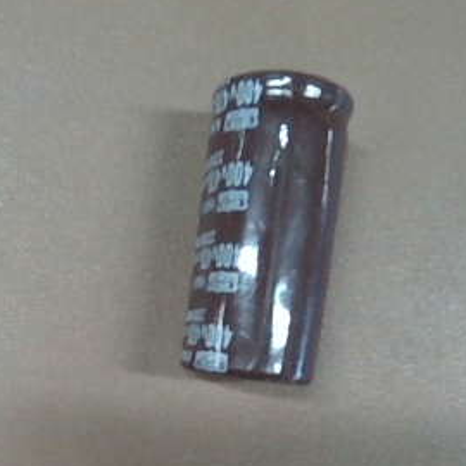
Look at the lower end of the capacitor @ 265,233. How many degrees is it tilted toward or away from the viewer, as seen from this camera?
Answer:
Toward by 11 degrees
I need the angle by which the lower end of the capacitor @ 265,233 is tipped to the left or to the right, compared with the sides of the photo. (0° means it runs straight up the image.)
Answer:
Left by 6 degrees
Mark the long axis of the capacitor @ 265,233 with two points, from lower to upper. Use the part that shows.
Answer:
250,378 and 282,71
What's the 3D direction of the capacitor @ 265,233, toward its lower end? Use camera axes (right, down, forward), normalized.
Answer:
[-0.09, 0.98, -0.17]
